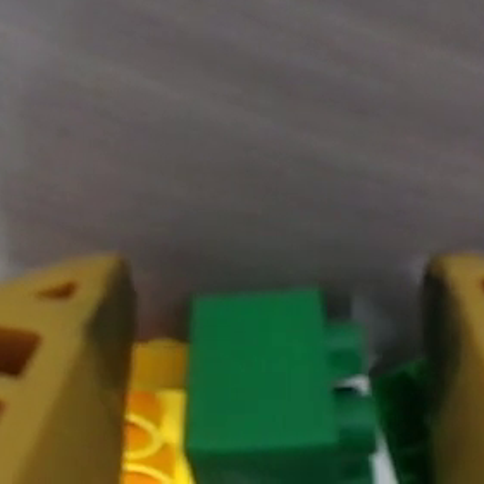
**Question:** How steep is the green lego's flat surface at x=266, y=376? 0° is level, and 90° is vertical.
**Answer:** 90°

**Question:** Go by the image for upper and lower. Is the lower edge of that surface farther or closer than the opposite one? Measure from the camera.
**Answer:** Closer

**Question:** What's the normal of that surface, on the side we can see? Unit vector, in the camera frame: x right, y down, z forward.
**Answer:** x=-0.09, y=-0.79, z=-0.60

